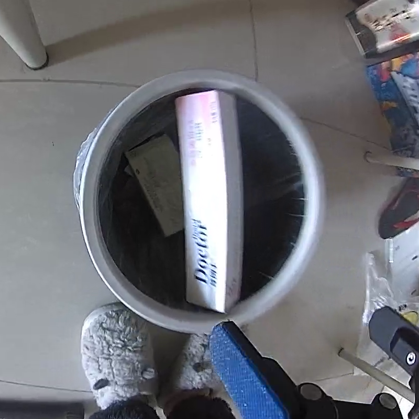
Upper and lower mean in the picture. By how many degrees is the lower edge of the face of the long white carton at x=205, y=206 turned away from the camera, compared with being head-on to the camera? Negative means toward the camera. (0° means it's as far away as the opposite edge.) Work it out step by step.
Normal (right, down, forward): [-0.35, 0.15, -0.93]
Result: 9
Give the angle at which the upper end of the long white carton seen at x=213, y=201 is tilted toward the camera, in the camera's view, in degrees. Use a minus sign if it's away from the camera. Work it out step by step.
Ends: upper x=202, y=91; lower x=212, y=312
Axis, lower to upper (right, down, forward): [-0.03, -0.99, -0.15]
Result: 8
